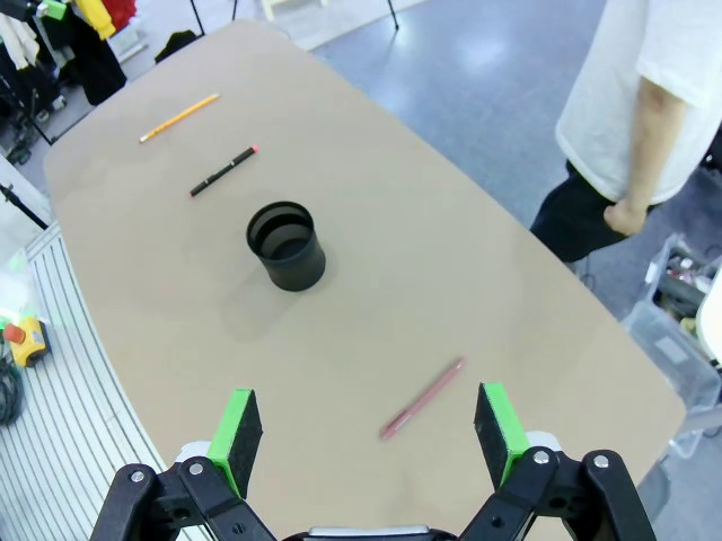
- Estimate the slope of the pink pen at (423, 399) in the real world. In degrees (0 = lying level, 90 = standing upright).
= 0°
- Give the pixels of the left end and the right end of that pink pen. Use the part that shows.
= (381, 438) and (464, 359)
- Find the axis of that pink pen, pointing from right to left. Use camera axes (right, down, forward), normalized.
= (-0.75, 0.63, -0.23)
